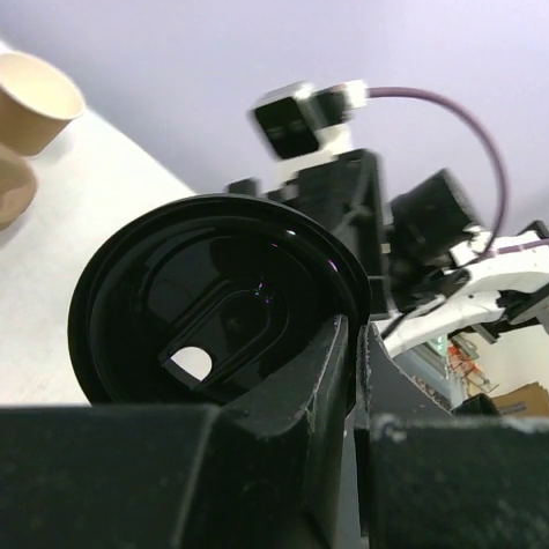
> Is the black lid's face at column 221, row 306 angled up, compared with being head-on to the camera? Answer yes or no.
no
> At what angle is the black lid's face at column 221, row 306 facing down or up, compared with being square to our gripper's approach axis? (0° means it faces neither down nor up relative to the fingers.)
up by 37°
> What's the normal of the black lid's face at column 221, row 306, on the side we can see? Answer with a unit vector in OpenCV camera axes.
(0.03, 0.23, -0.97)
